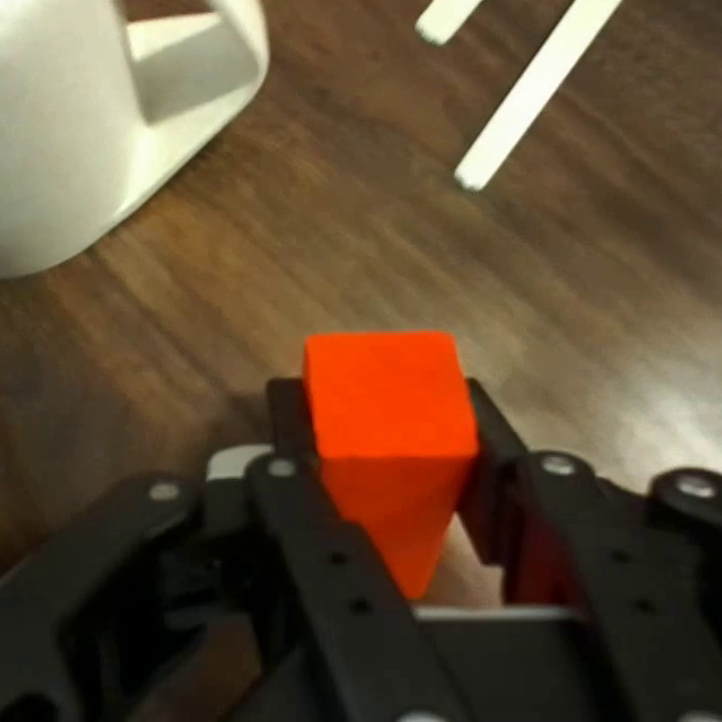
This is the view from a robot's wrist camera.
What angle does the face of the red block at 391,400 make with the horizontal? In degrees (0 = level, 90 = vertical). 30 degrees
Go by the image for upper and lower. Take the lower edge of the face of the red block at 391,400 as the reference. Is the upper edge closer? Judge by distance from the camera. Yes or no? No
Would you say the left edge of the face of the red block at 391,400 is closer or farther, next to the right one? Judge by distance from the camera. Closer
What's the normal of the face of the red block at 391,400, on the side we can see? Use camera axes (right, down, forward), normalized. (0.16, -0.66, -0.73)
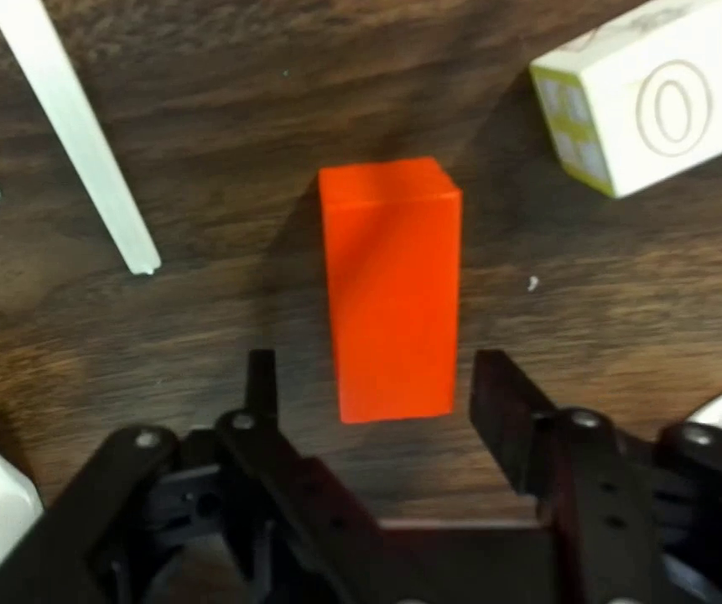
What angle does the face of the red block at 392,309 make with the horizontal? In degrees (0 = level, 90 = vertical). 2 degrees
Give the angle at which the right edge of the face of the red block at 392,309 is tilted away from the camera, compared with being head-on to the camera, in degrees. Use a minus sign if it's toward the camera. 8
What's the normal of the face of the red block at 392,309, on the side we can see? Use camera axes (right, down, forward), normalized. (0.08, 0.47, -0.88)
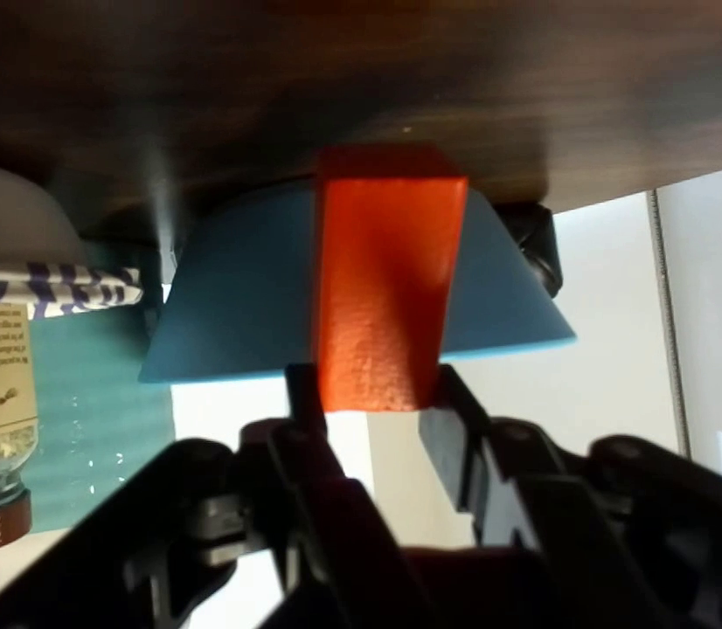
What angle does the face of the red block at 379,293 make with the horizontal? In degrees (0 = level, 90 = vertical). 65 degrees
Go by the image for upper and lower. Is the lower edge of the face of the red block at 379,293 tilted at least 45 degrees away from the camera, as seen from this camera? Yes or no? No
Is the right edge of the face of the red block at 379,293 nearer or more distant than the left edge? More distant
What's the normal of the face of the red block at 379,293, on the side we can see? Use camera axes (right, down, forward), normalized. (0.18, 0.38, -0.91)
